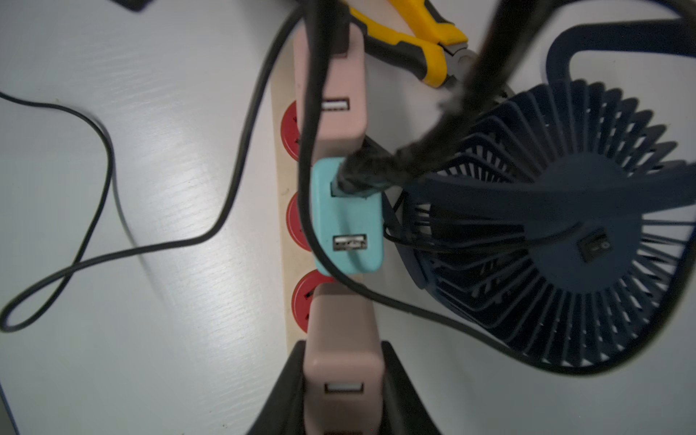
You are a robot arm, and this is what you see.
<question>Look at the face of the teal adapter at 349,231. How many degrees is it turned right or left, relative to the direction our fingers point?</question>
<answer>5 deg right</answer>
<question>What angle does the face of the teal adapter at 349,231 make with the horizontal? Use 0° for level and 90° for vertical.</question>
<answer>5 deg</answer>
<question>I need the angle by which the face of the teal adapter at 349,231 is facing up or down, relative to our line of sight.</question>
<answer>10 deg down</answer>
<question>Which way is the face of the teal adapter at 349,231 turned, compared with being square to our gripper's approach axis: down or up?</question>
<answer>up</answer>
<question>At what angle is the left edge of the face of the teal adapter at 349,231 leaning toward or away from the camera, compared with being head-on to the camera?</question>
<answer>6 deg toward the camera</answer>
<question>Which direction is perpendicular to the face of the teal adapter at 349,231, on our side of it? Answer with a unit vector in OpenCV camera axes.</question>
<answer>[0.10, 0.11, -0.99]</answer>
